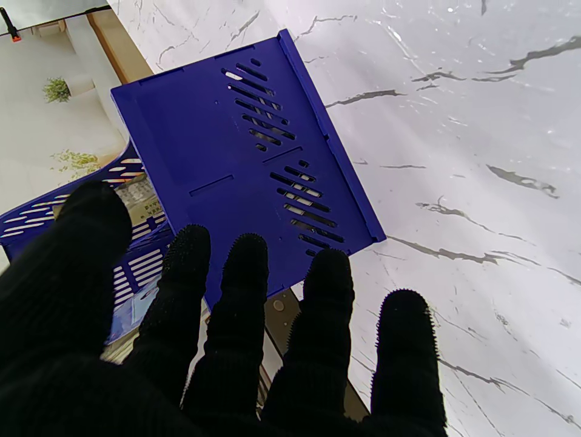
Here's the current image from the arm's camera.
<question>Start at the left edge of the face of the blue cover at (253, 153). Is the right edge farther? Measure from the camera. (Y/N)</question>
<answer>Y</answer>
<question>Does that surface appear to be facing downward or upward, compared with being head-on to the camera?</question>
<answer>up</answer>
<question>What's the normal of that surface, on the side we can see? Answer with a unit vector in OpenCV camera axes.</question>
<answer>[0.36, -0.16, -0.92]</answer>
